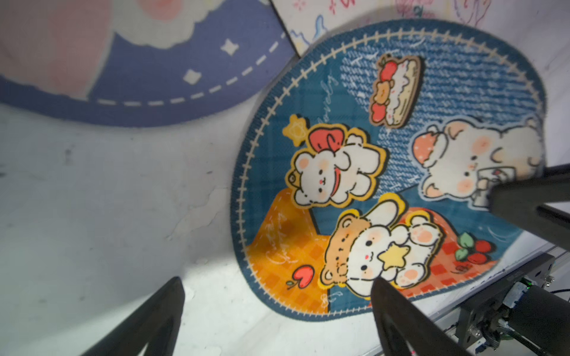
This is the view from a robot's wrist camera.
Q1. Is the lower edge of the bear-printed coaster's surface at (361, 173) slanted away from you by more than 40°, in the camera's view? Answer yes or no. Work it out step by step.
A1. Normal (right, down, forward): (0.17, 0.33, -0.93)
Result: No.

